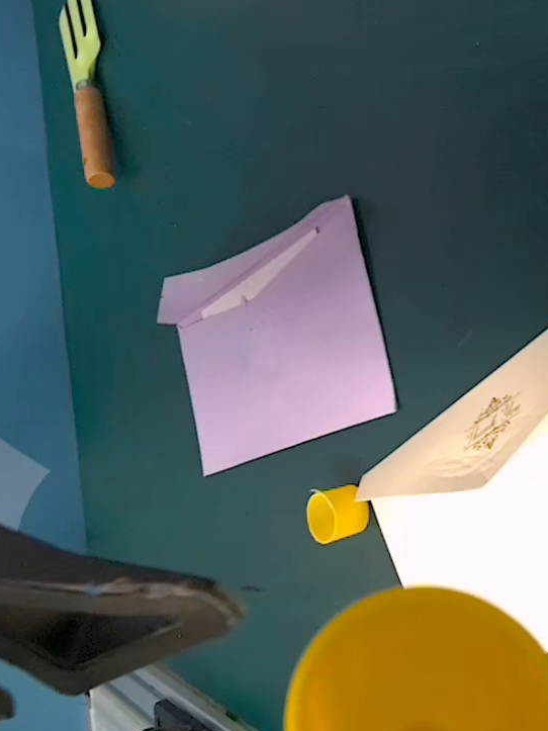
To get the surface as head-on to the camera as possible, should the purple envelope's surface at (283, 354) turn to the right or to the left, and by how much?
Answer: turn it to the right by 55 deg
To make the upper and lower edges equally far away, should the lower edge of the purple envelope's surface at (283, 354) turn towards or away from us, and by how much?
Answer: turn it towards us by 6 deg
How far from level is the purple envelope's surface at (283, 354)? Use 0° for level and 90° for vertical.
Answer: 0 deg
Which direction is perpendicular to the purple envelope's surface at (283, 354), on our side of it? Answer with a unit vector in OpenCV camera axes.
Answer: (-0.83, 0.07, -0.55)
